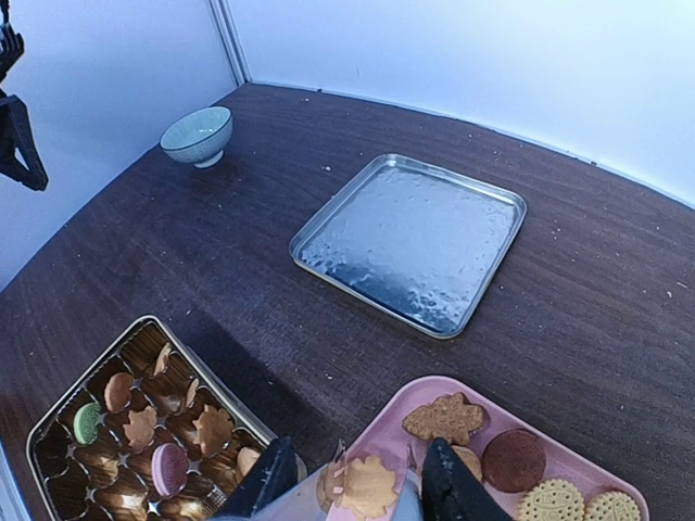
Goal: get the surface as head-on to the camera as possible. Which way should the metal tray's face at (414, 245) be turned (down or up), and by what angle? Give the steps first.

Normal (right, down, forward): (-0.15, -0.62, -0.77)
Result: Turn it 40 degrees down

